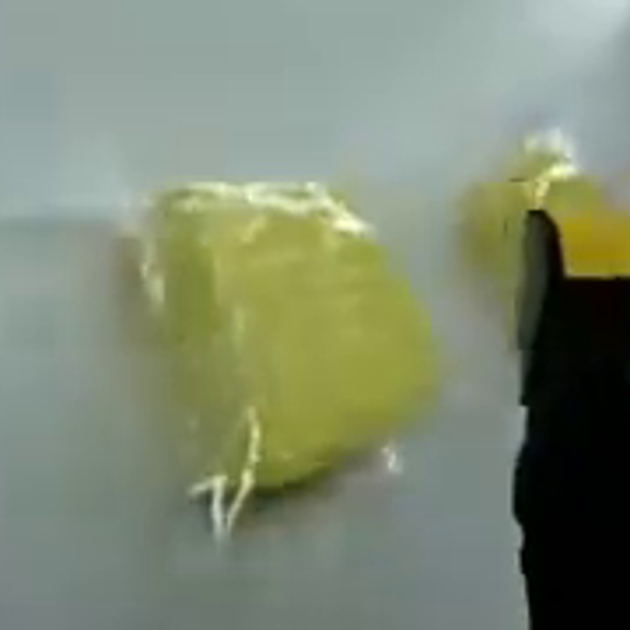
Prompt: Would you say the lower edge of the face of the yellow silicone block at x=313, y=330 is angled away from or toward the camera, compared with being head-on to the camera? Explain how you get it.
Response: Normal (right, down, forward): [0.68, -0.29, -0.68]
Result: toward

